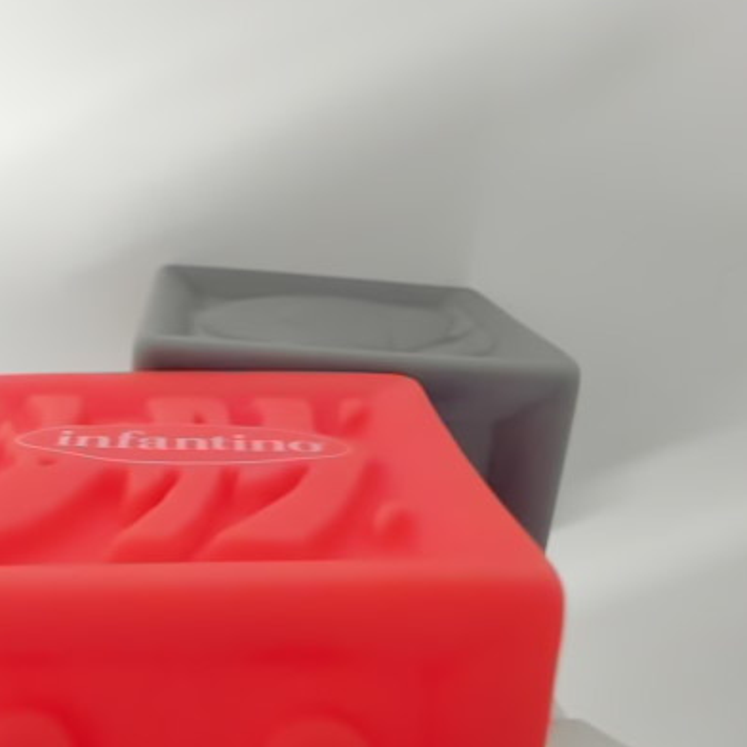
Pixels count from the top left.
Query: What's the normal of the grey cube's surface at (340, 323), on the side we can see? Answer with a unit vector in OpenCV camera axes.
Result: x=0.09, y=-0.97, z=-0.23
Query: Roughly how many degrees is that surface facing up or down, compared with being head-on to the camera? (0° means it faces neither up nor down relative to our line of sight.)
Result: up by 79°
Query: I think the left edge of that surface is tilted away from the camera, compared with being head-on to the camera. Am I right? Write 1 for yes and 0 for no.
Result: 0
